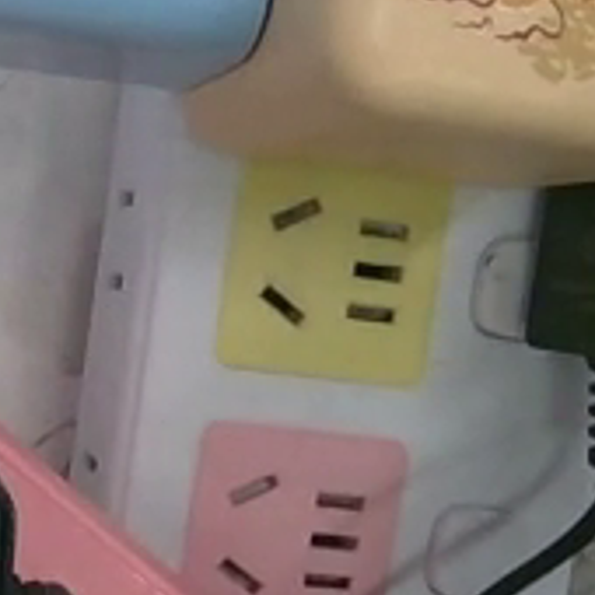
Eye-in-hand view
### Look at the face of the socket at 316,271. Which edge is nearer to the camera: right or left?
left

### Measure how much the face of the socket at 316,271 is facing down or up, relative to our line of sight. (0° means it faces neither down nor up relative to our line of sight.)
4° down

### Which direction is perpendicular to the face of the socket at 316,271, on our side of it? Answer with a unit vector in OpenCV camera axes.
x=0.35, y=0.08, z=-0.93

